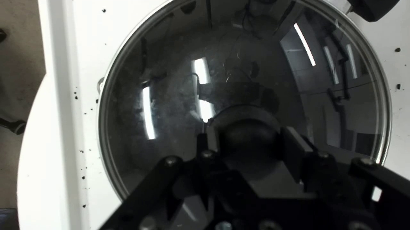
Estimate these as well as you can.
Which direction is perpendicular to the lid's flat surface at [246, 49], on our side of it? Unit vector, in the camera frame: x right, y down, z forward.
[-0.01, 0.12, -0.99]
